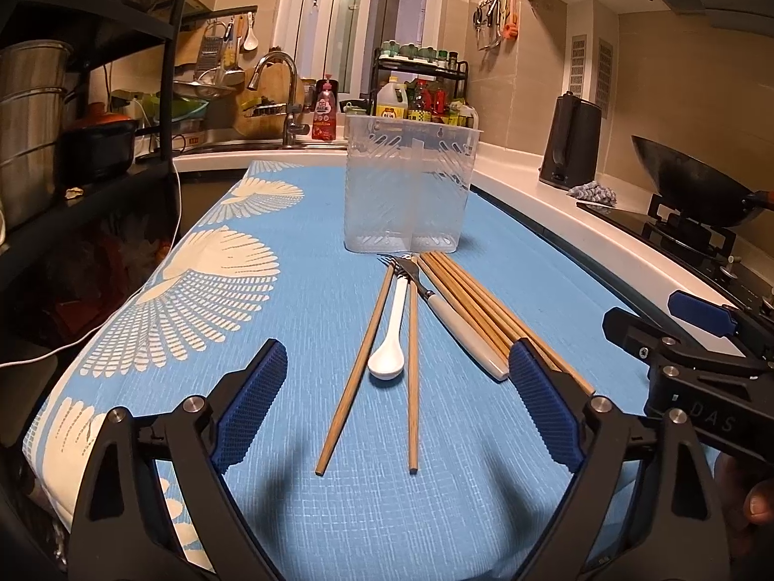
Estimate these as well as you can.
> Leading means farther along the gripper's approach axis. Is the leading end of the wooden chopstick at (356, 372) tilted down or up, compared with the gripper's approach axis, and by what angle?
9 degrees up
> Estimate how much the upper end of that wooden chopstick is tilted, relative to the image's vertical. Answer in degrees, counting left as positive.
-19
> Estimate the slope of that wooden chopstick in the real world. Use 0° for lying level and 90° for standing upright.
0 degrees
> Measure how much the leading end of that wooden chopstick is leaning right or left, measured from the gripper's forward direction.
9 degrees right
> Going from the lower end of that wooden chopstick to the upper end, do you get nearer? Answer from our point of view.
nope
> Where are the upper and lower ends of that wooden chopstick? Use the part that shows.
(393, 267) and (320, 476)
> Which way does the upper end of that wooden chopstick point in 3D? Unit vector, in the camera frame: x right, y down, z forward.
[0.18, -0.51, 0.84]
